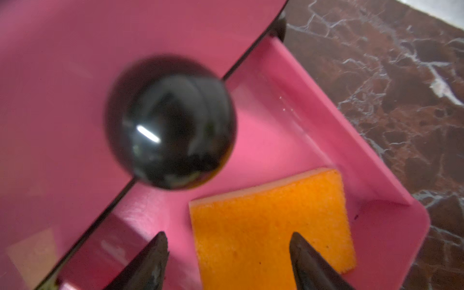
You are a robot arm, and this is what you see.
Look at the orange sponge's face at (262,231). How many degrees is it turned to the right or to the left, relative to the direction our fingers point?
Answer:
14 deg right
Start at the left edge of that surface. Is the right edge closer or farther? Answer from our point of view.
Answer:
Farther
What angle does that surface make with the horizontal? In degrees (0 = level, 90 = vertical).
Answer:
17 deg
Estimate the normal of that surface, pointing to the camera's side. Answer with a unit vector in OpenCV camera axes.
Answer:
(0.23, -0.10, -0.97)
